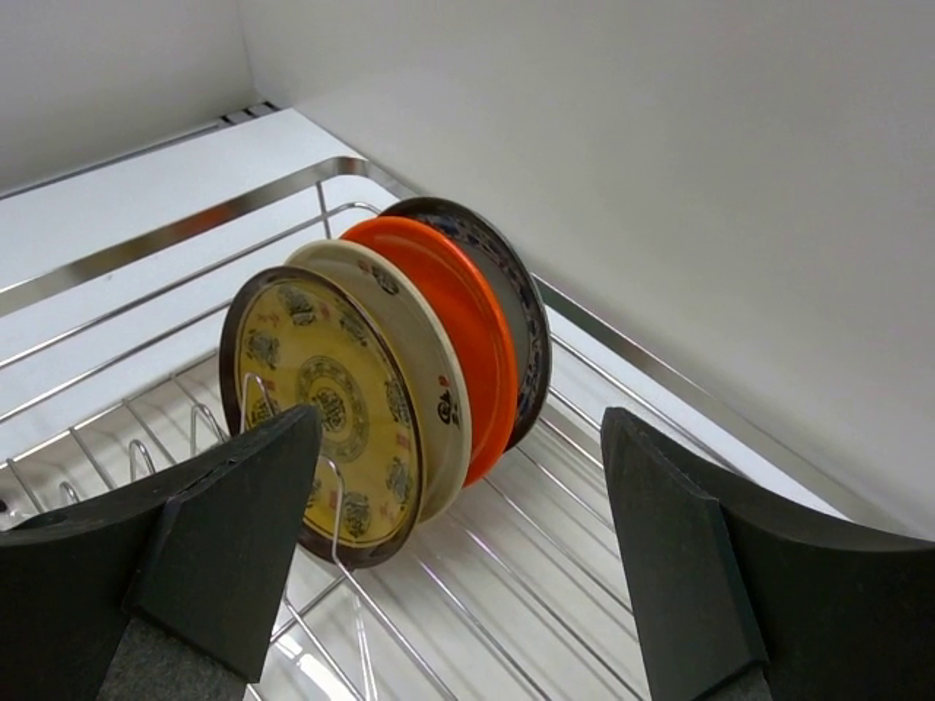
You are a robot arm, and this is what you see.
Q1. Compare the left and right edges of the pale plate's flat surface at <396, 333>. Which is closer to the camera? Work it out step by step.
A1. Normal (right, down, forward): (-0.62, 0.22, -0.75)
Result: The right edge.

